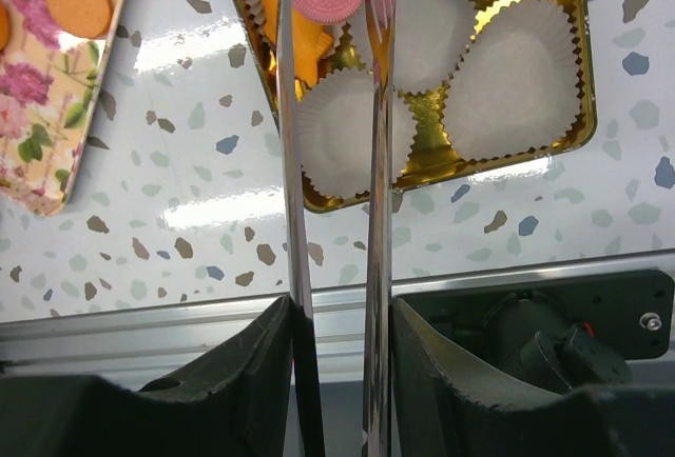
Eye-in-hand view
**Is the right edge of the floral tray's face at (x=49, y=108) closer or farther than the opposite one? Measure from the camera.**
Closer

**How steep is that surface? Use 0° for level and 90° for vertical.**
1 deg

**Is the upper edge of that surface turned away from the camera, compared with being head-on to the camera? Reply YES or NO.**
NO

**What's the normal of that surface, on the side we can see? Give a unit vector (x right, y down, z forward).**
x=-0.15, y=0.34, z=-0.93

